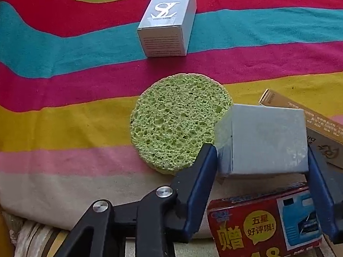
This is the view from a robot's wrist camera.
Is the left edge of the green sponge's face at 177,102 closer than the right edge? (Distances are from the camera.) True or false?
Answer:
false
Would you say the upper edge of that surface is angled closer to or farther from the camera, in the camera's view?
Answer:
farther
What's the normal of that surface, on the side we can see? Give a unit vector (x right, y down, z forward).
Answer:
[-0.23, -0.44, -0.87]
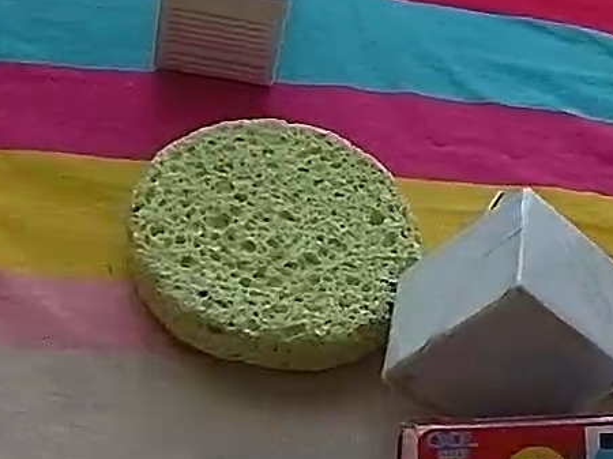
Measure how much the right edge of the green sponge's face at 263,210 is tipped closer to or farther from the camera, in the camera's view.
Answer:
farther by 12°
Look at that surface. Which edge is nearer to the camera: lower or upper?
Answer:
lower
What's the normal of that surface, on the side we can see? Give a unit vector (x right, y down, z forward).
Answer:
[0.18, -0.67, -0.72]
